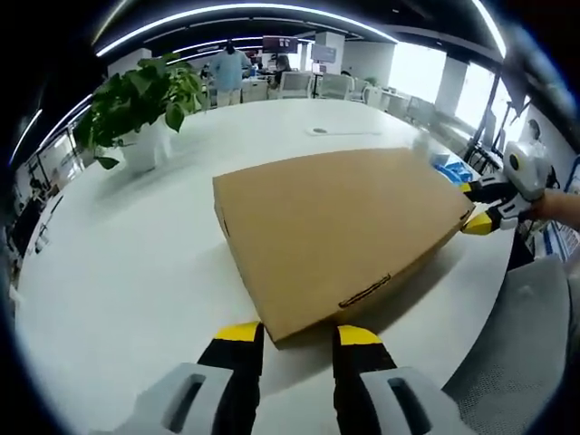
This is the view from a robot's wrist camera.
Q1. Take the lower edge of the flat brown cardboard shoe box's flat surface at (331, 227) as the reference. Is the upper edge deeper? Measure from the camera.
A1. Yep.

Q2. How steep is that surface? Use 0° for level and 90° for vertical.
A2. 1 degree.

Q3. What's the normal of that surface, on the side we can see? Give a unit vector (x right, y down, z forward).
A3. (0.03, -0.69, -0.72)

